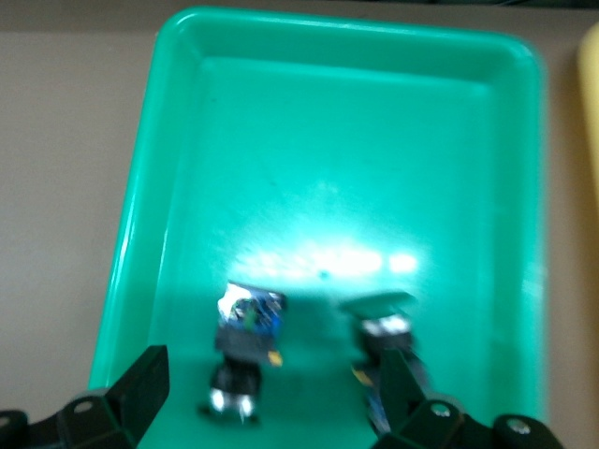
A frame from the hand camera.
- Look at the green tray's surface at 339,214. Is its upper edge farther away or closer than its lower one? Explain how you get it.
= Normal (right, down, forward): [-0.01, -0.17, -0.99]
Result: Farther away.
